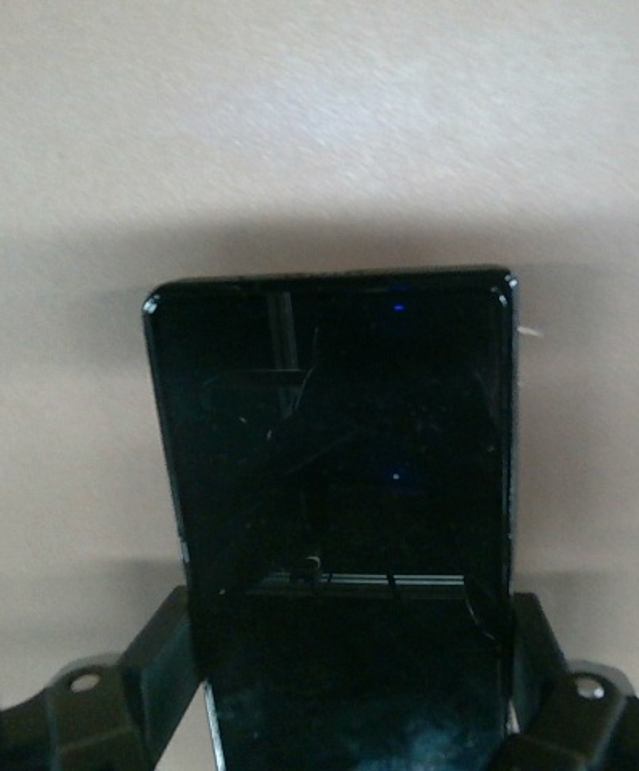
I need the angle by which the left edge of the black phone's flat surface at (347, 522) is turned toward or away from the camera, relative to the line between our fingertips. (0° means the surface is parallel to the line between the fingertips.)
Away by 4 deg.

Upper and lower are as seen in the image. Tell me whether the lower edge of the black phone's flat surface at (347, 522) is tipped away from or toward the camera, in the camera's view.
Away.

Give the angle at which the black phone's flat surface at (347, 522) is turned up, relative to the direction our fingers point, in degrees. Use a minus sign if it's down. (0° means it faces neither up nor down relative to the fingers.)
-9

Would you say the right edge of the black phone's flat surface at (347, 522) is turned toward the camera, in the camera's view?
Yes.

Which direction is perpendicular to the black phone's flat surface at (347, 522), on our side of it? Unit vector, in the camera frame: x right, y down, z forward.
(-0.18, 0.27, -0.95)

